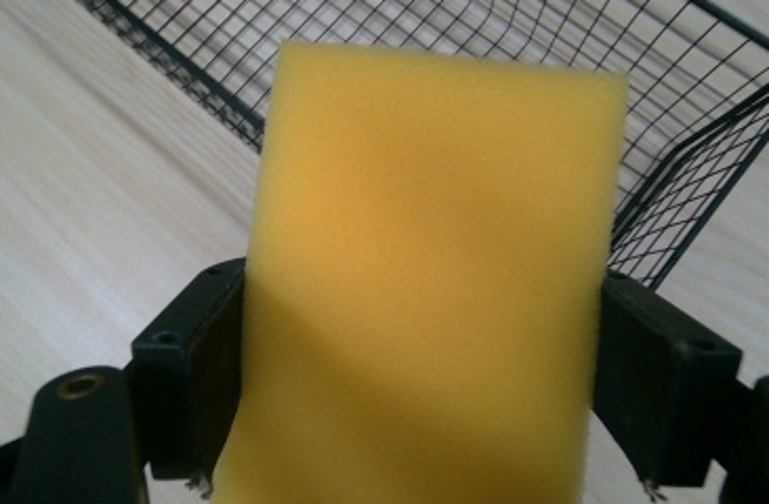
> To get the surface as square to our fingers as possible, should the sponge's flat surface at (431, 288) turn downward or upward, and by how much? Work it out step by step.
Normal (right, down, forward): x=-0.02, y=0.02, z=-1.00
Fingers: x=-0.05, y=-0.29, z=0.95
Result: Turn it 16 deg downward.
